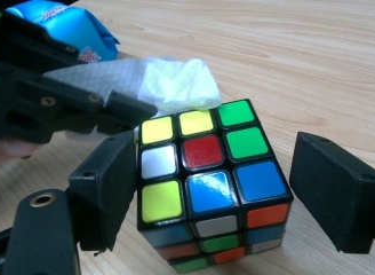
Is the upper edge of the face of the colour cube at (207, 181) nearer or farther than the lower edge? Farther
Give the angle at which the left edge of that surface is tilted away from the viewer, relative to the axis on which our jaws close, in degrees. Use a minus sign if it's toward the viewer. 9
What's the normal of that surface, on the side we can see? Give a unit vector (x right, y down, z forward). (-0.16, -0.60, -0.79)
